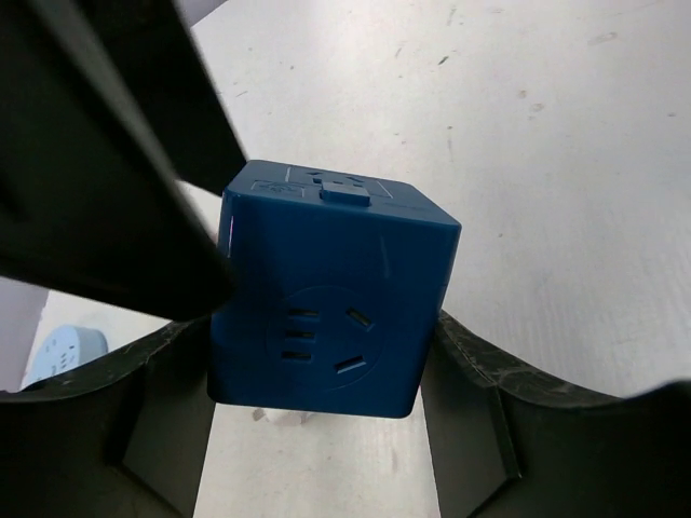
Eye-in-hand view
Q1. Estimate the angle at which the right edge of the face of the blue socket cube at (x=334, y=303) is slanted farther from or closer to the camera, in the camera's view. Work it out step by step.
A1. Normal (right, down, forward): [0.10, 0.33, -0.94]
Result: farther from the camera by 5 deg

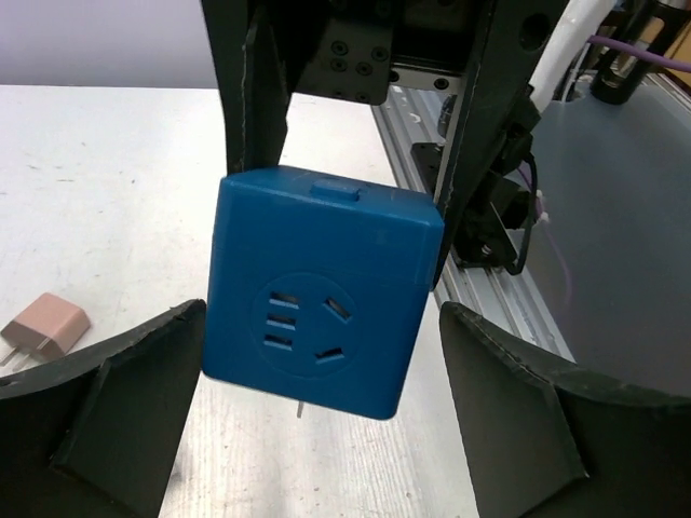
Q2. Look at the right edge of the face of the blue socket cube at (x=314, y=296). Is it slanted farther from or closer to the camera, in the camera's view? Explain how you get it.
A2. Normal (right, down, forward): [-0.13, 0.25, -0.96]
Result: closer to the camera

